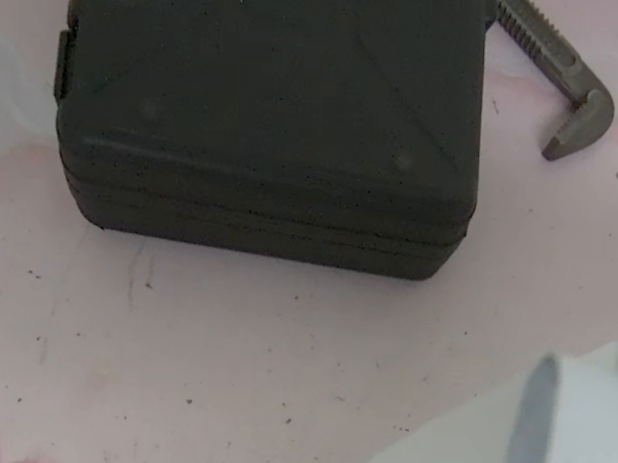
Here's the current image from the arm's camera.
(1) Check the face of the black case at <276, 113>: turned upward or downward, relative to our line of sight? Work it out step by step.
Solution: Normal (right, down, forward): [0.14, -0.50, -0.86]
Result: Up.
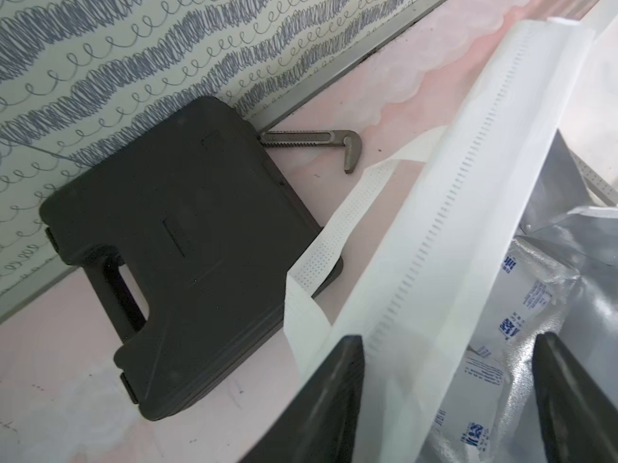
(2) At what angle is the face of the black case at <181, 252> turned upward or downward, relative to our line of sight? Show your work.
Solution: Normal (right, down, forward): [-0.35, -0.14, -0.93]
Result: 8 degrees up.
